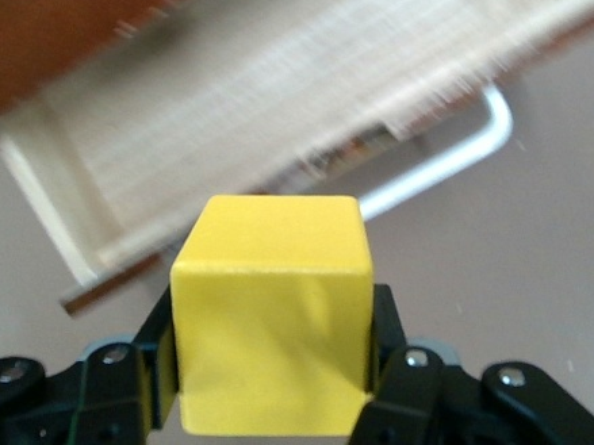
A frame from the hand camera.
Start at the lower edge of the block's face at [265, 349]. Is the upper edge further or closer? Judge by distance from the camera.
closer
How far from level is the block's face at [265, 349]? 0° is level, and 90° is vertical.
7°
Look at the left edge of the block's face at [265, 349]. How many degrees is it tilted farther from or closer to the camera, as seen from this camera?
5° farther
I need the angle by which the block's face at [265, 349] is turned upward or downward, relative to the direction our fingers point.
2° down
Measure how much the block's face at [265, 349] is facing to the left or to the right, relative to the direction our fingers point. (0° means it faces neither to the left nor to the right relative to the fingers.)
0°
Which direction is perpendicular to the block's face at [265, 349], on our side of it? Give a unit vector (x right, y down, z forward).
[-0.03, 0.34, -0.94]
